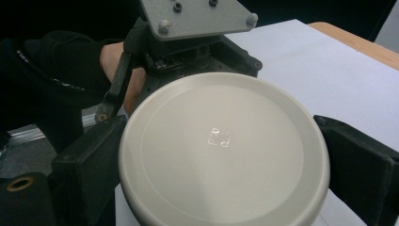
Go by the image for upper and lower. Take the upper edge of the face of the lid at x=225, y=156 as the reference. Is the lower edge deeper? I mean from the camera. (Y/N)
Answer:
N
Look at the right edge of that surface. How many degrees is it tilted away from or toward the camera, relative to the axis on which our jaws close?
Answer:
0°
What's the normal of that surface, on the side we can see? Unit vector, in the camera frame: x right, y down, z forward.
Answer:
x=0.00, y=-0.59, z=-0.81
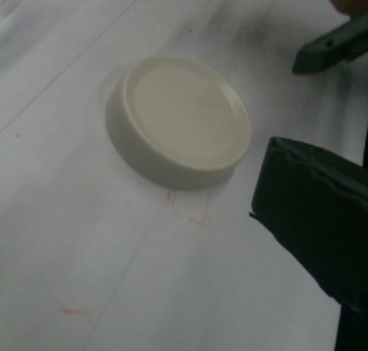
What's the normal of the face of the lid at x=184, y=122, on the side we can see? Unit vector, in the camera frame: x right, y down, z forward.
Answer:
x=0.52, y=-0.42, z=-0.74
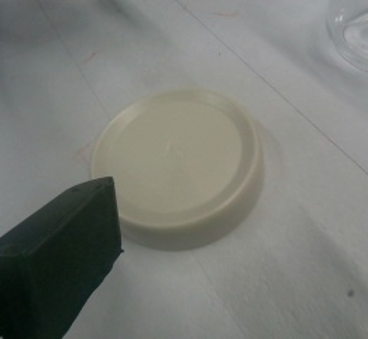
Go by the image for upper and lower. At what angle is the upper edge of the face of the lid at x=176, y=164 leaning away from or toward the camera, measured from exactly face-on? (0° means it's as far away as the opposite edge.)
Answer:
31° away
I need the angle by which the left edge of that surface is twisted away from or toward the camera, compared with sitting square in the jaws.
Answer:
4° away
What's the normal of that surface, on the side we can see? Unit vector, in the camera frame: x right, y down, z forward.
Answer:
x=-0.22, y=-0.49, z=-0.84
